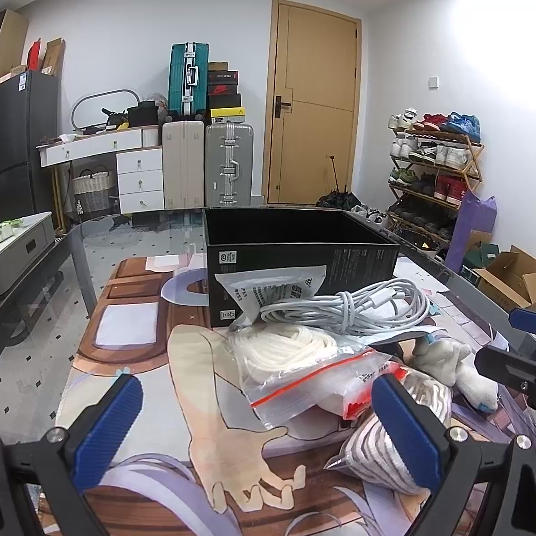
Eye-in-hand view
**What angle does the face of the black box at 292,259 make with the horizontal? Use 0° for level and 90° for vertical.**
89 degrees

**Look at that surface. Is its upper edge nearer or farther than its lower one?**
nearer

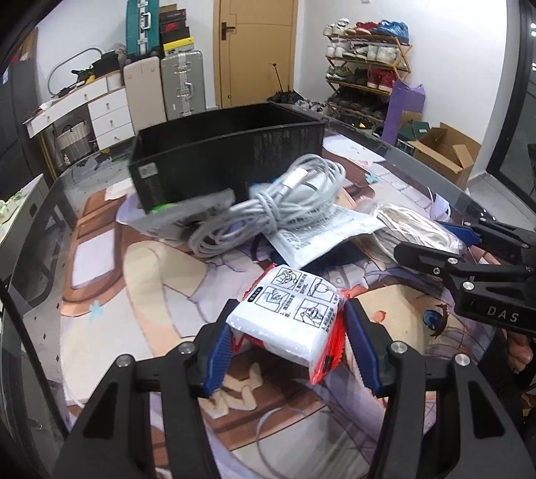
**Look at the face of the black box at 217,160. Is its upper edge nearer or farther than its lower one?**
nearer

